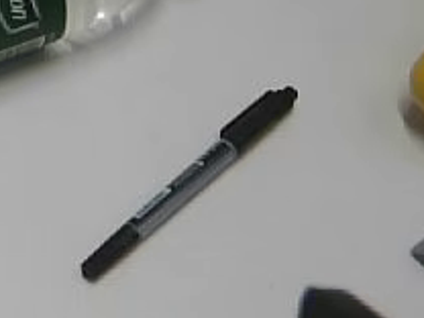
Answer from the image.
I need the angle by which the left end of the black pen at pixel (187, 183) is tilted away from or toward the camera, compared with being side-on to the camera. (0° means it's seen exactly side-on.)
Toward the camera by 34°
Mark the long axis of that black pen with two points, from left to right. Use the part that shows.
(84, 277) and (294, 88)
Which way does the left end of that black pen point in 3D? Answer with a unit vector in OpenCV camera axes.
[-0.60, 0.56, -0.57]
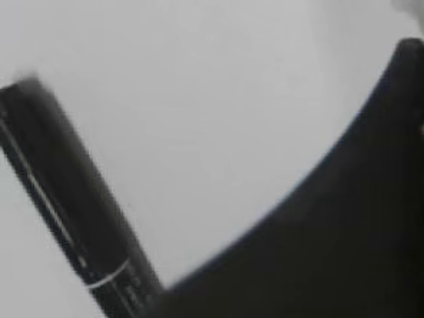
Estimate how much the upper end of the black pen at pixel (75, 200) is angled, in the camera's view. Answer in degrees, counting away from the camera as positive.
-14
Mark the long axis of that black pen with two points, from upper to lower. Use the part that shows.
(12, 85) and (139, 315)
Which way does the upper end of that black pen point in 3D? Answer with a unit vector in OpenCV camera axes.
[-0.45, -0.85, -0.28]
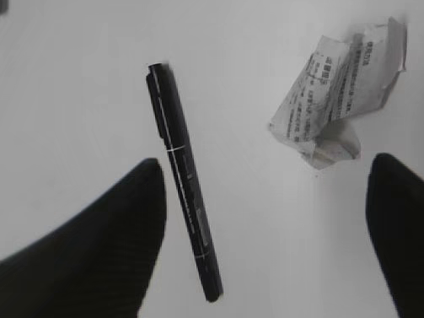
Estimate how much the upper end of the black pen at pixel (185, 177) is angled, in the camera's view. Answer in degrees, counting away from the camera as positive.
-9
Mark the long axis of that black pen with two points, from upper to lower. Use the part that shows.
(156, 63) and (216, 300)
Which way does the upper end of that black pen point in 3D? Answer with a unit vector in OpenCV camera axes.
[-0.25, -0.96, -0.13]
